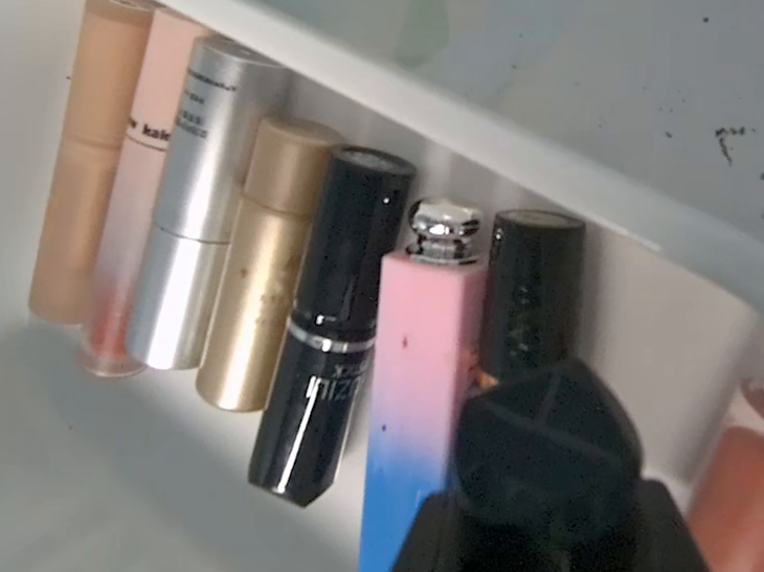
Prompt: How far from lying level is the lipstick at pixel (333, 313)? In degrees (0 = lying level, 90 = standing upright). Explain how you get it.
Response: Ends: upper (374, 148); lower (286, 502)
Axis, lower to upper (right, down, forward): [0.23, -0.91, -0.34]
Up: [-0.56, 0.19, -0.81]
Result: 1°

